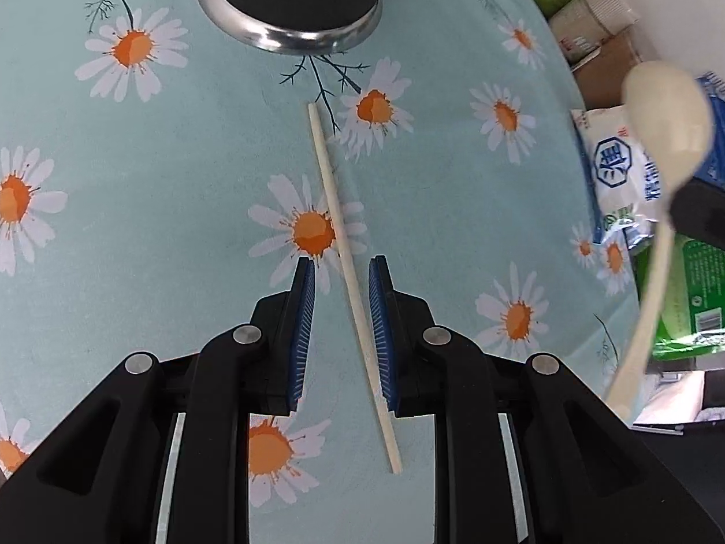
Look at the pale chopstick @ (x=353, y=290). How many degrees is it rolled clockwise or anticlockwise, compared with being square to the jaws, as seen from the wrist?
Anticlockwise by 15°.
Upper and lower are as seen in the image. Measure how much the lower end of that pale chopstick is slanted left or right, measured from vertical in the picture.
Right by 13°.
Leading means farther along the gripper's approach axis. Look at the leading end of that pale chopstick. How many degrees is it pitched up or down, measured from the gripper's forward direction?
Up by 62°.
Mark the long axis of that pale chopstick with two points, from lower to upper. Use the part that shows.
(x=397, y=474) and (x=311, y=103)
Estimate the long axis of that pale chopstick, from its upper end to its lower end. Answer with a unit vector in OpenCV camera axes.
x=0.22, y=0.97, z=0.05
